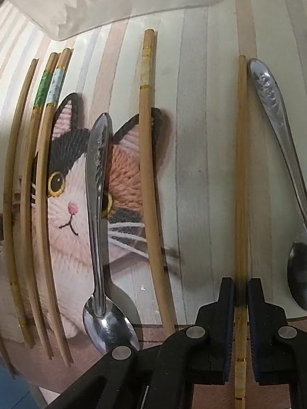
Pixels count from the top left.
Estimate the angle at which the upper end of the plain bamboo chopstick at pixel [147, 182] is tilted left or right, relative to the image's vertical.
4 deg left
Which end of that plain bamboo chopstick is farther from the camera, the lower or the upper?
upper
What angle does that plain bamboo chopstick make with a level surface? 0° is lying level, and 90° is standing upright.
1 deg
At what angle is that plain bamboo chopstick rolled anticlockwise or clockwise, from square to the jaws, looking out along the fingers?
8 deg anticlockwise
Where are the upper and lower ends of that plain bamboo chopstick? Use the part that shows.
[149, 29] and [172, 335]
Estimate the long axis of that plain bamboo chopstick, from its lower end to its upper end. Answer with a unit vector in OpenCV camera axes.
x=-0.11, y=-0.99, z=0.10
